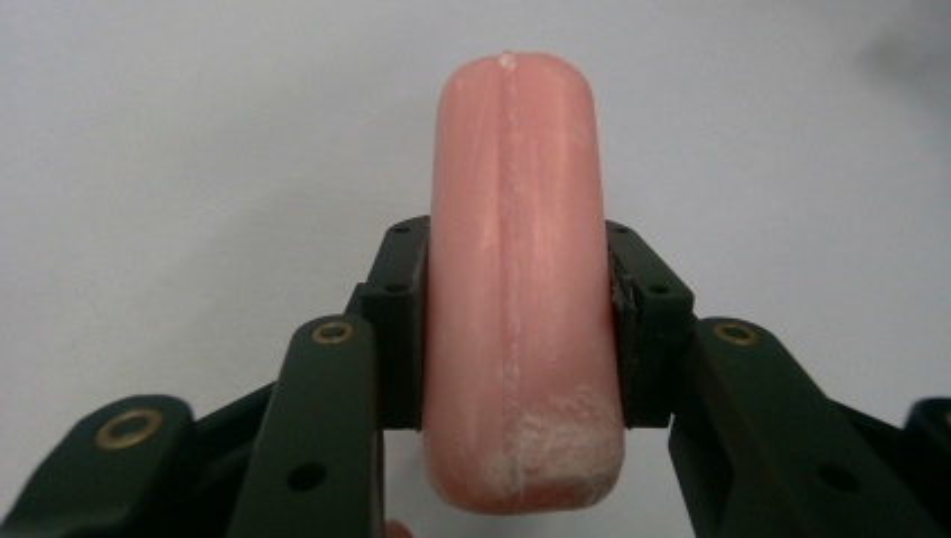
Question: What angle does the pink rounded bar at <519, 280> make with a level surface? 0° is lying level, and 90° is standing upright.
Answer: 2°

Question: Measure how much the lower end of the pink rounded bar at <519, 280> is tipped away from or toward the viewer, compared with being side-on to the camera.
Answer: 24° toward the viewer

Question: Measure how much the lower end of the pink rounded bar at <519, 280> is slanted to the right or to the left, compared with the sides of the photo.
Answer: 1° to the right

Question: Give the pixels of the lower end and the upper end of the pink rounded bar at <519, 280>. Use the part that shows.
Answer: <523, 512> and <514, 52>

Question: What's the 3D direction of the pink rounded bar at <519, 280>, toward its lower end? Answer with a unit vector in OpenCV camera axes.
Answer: [-0.01, 0.93, -0.36]

